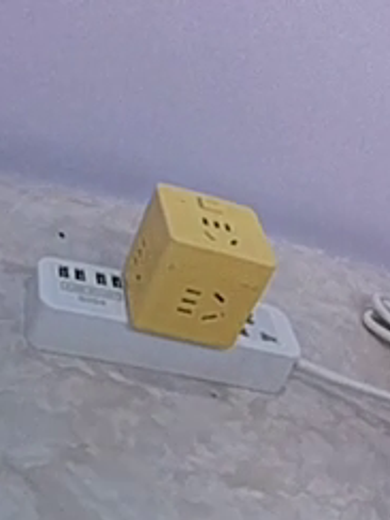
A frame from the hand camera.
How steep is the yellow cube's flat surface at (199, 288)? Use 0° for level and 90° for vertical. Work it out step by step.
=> Normal (right, down, forward): [0.14, 0.57, -0.81]
Up: [0.37, -0.80, -0.47]
Result: 88°
